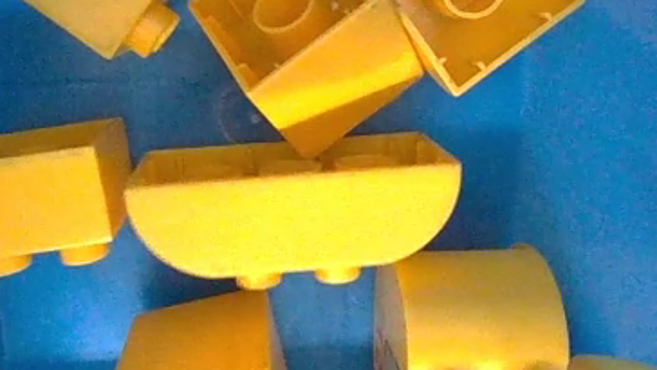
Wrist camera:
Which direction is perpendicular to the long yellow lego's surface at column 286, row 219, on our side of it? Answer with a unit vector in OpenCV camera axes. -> [0.10, 0.30, -0.95]
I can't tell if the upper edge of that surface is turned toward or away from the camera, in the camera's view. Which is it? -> Toward.
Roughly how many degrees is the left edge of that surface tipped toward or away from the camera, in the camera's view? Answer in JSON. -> {"direction": "toward", "degrees": 3}
